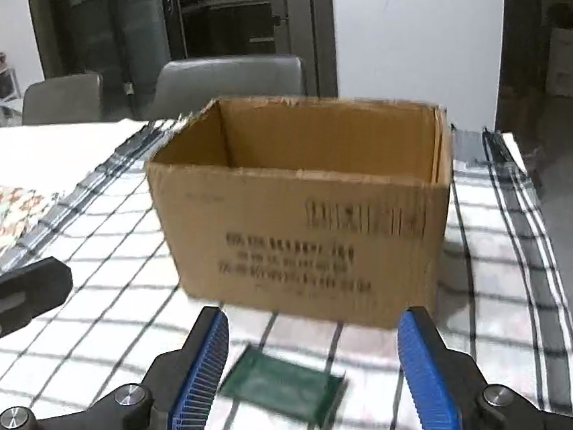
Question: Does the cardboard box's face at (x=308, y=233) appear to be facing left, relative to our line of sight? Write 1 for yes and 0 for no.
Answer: 1

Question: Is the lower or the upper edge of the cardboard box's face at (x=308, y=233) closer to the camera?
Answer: upper

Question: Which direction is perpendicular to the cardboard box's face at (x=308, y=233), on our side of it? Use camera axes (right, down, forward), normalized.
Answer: (-0.30, 0.59, -0.75)

